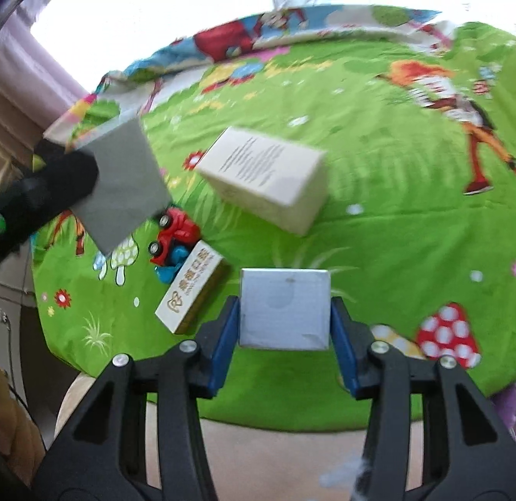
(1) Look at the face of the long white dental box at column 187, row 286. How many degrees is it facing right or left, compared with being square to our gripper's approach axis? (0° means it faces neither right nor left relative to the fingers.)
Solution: left by 16 degrees
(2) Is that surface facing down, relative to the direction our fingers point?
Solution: nope
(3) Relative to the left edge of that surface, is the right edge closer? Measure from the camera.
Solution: yep
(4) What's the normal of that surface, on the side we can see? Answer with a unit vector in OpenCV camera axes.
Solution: [-0.34, -0.30, -0.89]
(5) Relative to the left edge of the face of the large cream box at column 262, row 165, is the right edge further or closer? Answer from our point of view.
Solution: closer
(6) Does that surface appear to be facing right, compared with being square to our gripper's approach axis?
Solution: nope
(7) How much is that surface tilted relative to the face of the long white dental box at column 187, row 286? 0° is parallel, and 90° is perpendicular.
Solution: 1 degree
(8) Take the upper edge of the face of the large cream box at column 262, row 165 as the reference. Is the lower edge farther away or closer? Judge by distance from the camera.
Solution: closer
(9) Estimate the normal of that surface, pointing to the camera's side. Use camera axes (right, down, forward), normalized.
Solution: [-0.35, -0.30, -0.89]
